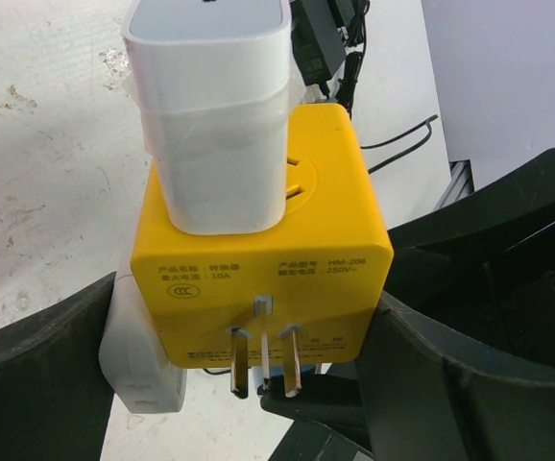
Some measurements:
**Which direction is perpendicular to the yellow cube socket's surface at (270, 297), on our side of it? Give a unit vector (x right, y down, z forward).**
x=0.10, y=0.68, z=-0.73

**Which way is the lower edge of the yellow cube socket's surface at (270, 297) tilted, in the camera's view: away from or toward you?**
away

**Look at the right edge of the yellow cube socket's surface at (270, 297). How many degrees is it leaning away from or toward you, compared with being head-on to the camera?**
away by 8 degrees

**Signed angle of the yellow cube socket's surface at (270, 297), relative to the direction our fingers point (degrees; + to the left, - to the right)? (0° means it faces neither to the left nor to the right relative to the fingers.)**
-4

